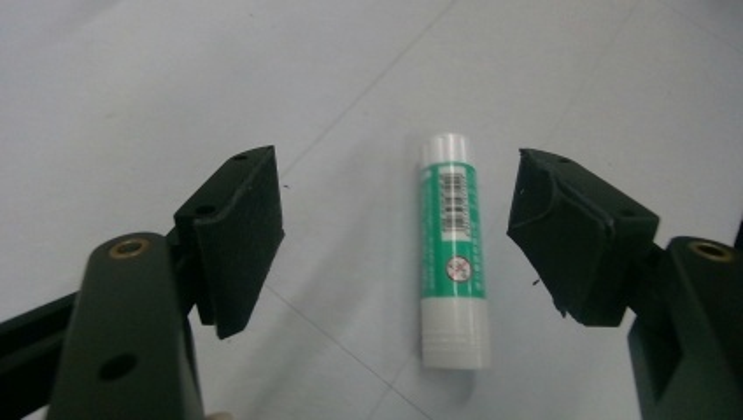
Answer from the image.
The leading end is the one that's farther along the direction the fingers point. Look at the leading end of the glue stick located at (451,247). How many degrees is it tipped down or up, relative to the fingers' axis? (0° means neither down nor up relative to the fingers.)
58° up

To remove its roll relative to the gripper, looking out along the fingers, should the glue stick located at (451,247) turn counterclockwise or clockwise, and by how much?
turn it 1° clockwise

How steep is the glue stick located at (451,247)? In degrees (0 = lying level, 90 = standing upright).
6°

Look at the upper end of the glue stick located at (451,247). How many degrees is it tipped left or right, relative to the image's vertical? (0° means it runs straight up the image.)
4° left

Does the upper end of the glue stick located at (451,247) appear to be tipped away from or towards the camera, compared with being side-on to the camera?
away

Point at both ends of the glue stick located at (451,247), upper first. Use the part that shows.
(443,134) and (458,368)

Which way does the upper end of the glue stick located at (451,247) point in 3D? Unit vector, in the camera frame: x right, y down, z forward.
(-0.01, -0.97, 0.24)

